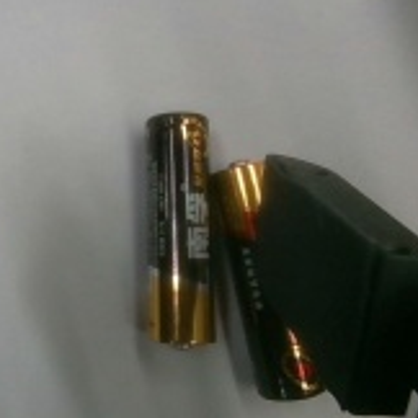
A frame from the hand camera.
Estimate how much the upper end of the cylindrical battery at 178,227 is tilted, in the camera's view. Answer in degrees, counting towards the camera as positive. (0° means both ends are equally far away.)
-6

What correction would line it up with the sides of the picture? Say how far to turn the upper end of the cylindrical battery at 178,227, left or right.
Turn it 1 degree right.

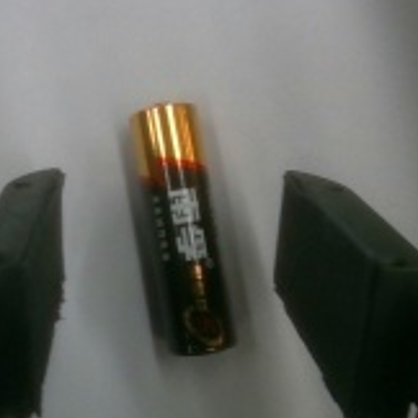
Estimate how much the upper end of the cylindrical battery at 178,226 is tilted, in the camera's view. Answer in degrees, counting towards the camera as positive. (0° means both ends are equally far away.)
0

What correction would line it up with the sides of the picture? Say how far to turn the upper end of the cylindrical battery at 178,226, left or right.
Turn it 7 degrees right.

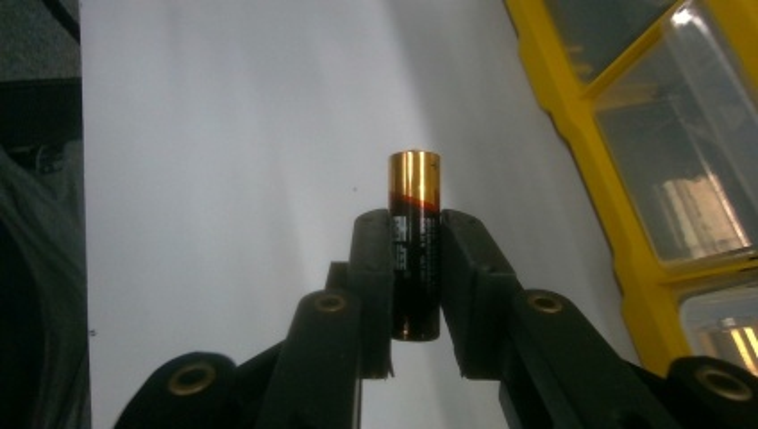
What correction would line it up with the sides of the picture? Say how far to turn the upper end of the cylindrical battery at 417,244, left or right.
Turn it 1 degree left.

